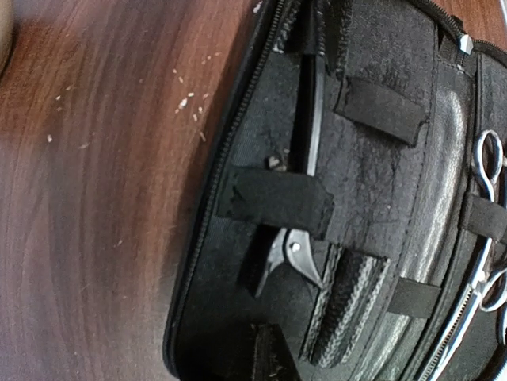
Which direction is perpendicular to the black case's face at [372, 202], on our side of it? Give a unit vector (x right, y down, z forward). [0.08, -0.01, -1.00]
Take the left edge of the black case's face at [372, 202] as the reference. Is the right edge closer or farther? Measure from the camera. farther
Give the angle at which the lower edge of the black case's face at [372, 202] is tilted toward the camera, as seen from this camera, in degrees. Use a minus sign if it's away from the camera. -2
